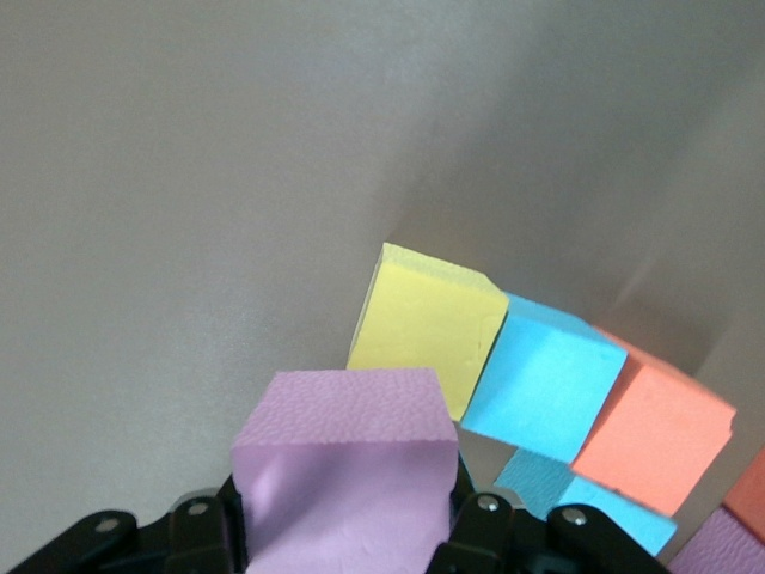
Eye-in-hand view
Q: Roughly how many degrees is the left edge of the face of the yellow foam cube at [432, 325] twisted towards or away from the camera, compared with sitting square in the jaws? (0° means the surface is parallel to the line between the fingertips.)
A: 0 deg
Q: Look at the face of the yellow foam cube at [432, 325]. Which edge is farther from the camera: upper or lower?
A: lower
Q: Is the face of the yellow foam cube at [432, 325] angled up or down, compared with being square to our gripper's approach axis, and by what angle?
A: 7 deg down
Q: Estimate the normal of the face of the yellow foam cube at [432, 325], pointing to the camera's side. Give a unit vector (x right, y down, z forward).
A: x=0.01, y=0.23, z=-0.97
